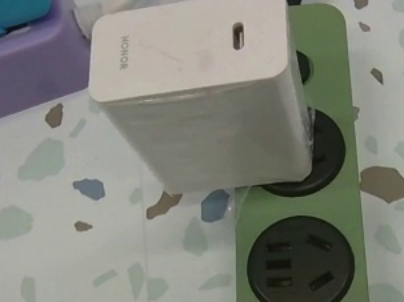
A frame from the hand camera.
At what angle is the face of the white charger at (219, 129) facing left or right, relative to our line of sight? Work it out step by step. Normal (right, down, forward): [0.00, 0.83, -0.55]
Result: right by 1°
